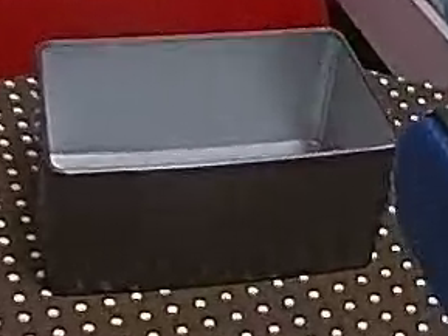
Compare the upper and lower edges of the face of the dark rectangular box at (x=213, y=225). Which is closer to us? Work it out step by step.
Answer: Normal (right, down, forward): x=0.21, y=0.63, z=-0.75
Result: The upper edge
